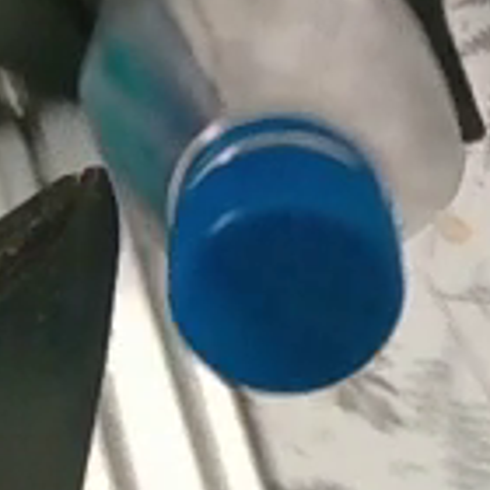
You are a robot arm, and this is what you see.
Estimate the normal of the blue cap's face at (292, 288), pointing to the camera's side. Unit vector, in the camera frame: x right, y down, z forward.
(0.06, 0.43, -0.90)
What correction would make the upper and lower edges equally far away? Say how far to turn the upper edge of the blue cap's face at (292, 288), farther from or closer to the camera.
Turn it 27° farther from the camera
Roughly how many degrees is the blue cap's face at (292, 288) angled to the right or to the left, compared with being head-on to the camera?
6° right
